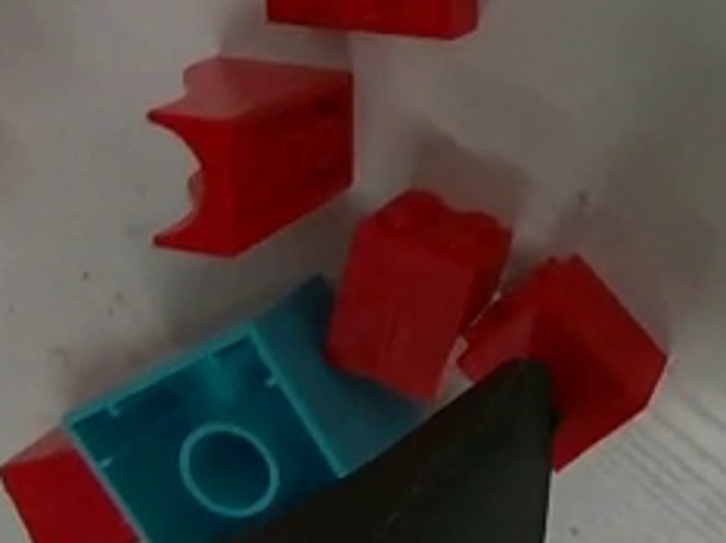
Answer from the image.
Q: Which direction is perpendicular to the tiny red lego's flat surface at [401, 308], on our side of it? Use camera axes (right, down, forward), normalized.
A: x=-0.40, y=0.28, z=-0.87
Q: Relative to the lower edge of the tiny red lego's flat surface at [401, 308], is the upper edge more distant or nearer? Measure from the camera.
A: nearer
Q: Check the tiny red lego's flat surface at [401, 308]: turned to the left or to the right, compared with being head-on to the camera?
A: to the left
